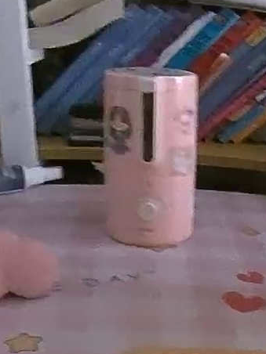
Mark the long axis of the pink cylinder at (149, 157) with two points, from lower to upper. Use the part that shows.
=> (148, 247) and (150, 68)
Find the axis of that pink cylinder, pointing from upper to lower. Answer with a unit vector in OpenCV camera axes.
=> [-0.01, 0.96, 0.29]
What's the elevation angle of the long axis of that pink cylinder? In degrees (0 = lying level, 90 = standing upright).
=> 90°
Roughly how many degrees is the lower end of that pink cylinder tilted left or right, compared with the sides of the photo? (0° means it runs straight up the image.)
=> 1° left
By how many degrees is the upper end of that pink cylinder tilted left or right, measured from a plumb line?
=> 0°
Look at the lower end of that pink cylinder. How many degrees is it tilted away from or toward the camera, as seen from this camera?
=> 15° away from the camera
